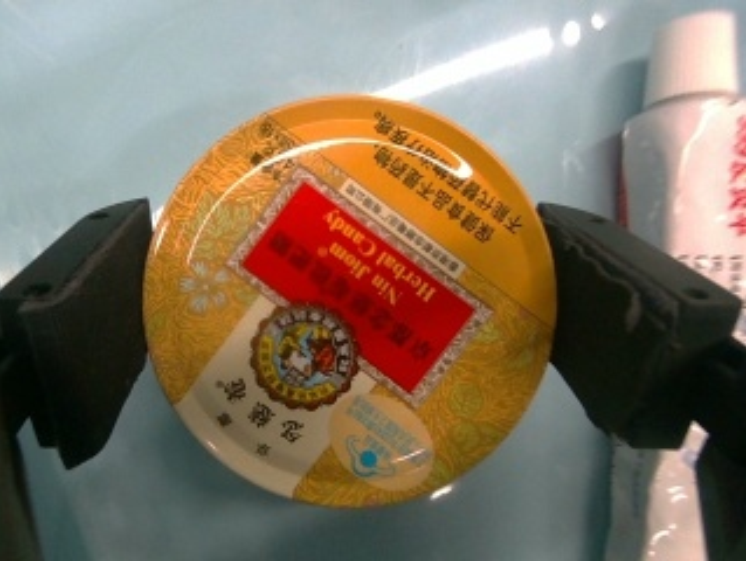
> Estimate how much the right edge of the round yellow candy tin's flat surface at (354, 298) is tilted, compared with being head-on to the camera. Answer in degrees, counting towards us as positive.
-5
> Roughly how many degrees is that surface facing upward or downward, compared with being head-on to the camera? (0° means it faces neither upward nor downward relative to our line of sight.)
Downward by 4°.
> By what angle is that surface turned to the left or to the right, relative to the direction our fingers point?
To the left by 1°.
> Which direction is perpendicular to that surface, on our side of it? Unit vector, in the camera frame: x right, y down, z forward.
(0.12, 0.03, -0.99)
